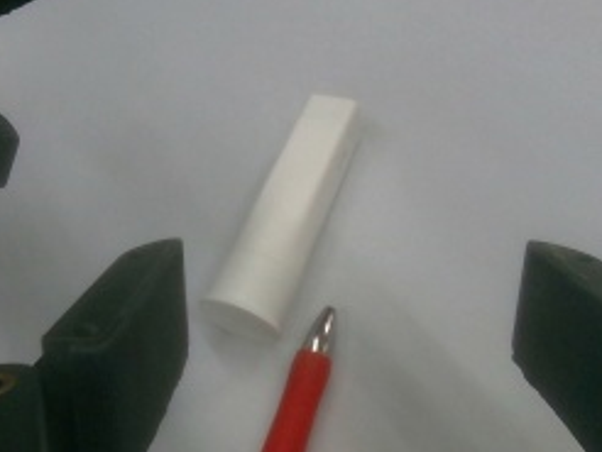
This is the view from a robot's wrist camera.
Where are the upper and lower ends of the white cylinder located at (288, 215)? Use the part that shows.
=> (341, 95) and (235, 334)
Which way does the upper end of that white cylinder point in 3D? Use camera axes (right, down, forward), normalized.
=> [0.34, -0.80, 0.49]
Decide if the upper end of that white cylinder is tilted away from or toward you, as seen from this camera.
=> Away from me.
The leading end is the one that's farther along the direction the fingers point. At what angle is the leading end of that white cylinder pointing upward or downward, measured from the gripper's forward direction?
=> Upward by 42°.
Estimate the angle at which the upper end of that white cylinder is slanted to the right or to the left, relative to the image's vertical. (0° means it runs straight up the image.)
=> To the right by 24°.
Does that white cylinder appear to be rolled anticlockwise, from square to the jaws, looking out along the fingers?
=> No.
